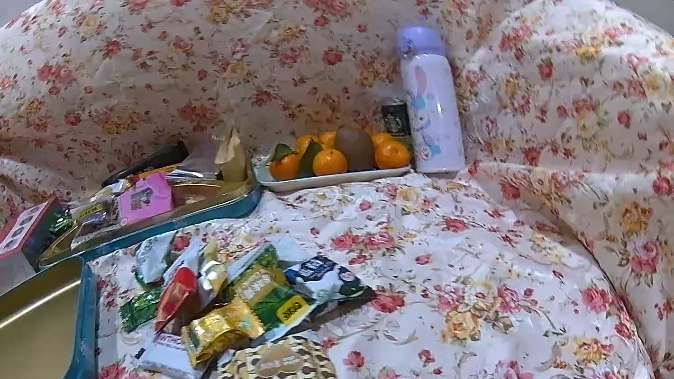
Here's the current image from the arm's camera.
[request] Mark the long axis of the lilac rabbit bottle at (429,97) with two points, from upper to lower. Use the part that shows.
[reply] (414,25) and (439,171)
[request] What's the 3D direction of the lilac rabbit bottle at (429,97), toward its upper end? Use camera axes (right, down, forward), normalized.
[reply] x=-0.13, y=-0.99, z=-0.06
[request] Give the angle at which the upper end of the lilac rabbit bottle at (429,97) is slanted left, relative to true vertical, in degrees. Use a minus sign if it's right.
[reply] 7
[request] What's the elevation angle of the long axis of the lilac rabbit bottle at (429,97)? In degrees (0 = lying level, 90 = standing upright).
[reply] 69 deg
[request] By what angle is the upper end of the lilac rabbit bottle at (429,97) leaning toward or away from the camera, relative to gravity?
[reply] away from the camera by 20 deg
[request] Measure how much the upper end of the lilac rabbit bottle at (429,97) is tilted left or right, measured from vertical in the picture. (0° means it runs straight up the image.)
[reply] left by 10 deg
